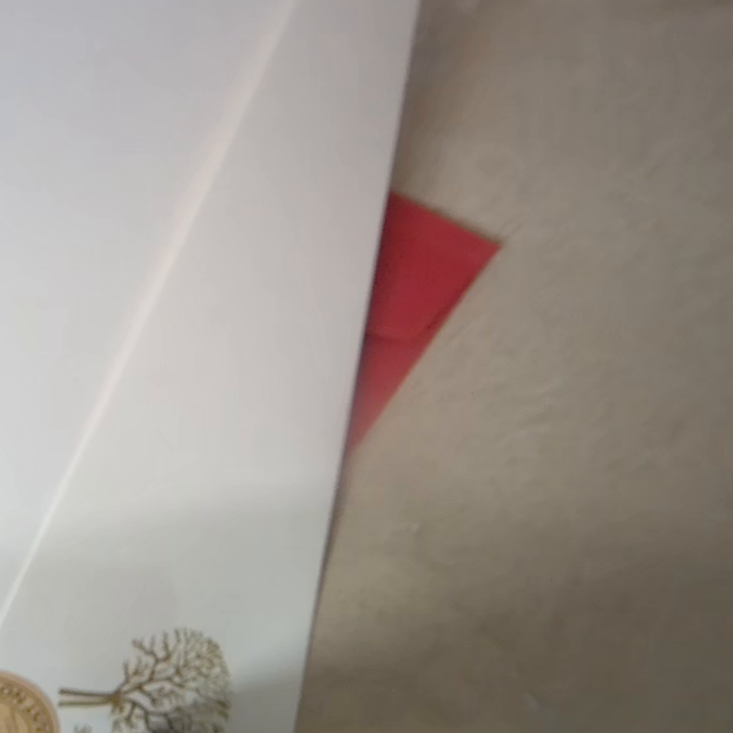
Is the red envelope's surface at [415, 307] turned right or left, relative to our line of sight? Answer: Right
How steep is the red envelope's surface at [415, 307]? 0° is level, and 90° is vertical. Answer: 11°
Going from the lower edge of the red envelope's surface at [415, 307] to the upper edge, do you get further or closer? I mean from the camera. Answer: Further
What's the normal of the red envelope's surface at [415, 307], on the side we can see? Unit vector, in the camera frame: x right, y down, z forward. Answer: x=0.11, y=-0.09, z=-0.99
